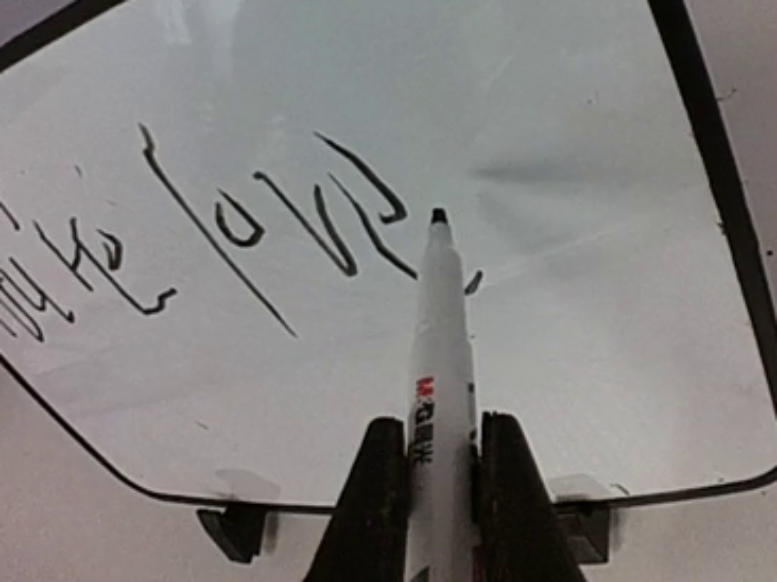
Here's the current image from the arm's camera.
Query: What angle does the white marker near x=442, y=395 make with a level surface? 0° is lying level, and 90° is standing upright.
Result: 27°
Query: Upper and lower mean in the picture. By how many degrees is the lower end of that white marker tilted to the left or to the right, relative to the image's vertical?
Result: 0°
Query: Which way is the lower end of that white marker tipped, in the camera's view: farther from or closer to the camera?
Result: closer
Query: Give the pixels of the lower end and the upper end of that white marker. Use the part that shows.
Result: x=440, y=581 and x=443, y=209
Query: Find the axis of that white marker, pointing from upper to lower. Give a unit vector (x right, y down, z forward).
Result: x=-0.07, y=0.58, z=-0.81
